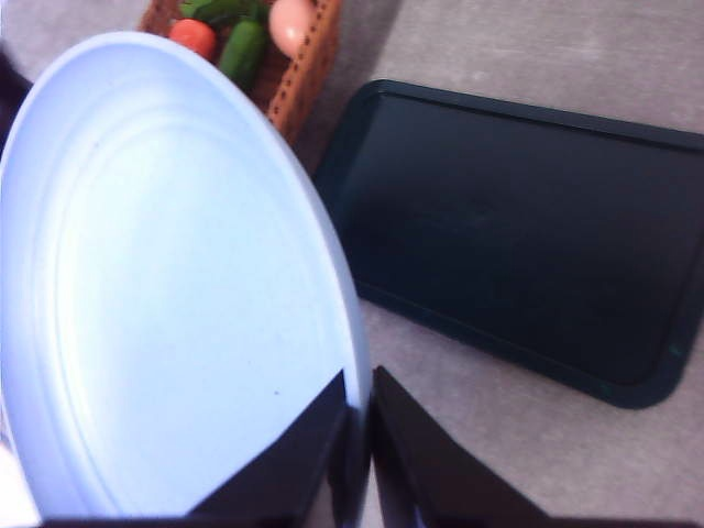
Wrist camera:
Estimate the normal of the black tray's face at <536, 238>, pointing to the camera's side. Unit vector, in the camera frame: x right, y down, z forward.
x=-0.40, y=-0.29, z=-0.87
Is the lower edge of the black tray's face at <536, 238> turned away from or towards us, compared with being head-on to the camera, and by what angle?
19 deg towards us
